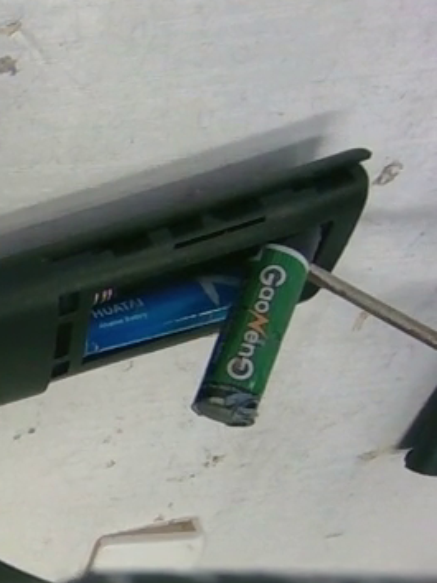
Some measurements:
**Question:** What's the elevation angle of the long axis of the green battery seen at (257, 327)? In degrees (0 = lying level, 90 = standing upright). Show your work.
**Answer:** Ends: upper (297, 226); lower (218, 422)
Axis, lower to upper (right, down, forward): x=0.28, y=-0.83, z=0.48
Up: x=0.57, y=0.56, z=-0.60
Result: 37 degrees

